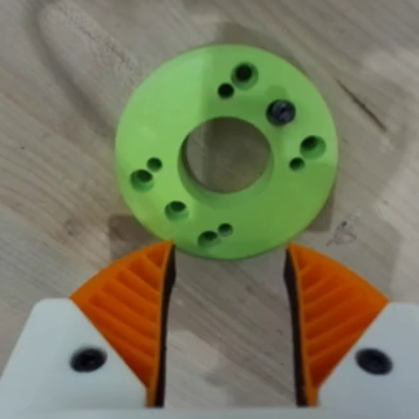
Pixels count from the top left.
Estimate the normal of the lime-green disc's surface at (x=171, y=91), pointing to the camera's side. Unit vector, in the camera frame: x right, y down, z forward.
(0.03, 0.43, -0.90)

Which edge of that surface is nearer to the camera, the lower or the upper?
upper

